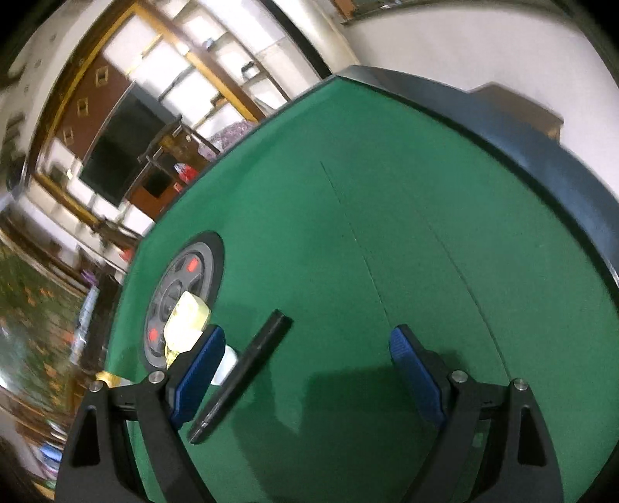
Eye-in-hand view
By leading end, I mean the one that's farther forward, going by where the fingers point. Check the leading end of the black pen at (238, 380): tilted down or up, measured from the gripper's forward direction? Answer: Up
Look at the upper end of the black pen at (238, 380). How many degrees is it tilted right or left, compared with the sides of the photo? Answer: Right by 36°
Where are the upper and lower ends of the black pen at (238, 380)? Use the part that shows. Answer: (284, 314) and (191, 443)
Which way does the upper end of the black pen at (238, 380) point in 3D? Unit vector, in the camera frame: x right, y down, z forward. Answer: [0.57, -0.81, 0.14]
